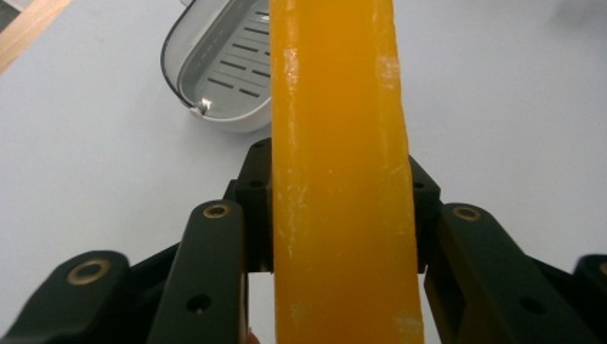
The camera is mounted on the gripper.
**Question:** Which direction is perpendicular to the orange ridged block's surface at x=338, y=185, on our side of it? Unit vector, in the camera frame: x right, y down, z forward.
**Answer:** [0.02, -0.17, -0.99]

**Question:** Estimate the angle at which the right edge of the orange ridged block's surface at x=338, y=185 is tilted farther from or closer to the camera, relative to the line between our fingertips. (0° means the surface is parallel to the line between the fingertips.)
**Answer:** Farther from the camera by 1°.

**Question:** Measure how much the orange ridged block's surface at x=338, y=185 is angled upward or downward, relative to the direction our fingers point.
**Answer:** Upward by 27°.

